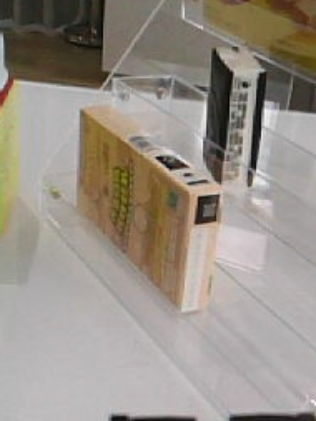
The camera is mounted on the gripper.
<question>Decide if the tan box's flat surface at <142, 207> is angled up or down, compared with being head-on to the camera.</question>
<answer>down</answer>
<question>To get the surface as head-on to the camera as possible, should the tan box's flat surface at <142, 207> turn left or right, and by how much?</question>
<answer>turn it 62 deg right</answer>
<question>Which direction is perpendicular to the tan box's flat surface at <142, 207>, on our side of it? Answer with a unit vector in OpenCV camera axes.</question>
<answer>(-0.87, 0.12, -0.48)</answer>
